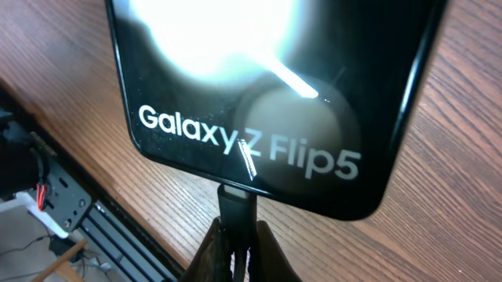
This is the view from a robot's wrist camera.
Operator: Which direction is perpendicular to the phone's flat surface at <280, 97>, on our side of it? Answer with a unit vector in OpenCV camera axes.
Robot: x=-0.36, y=0.39, z=-0.85
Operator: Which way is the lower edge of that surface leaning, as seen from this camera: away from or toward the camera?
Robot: away
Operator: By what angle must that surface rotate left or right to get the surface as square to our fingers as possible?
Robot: turn it 21° right
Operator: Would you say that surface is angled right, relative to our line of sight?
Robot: no
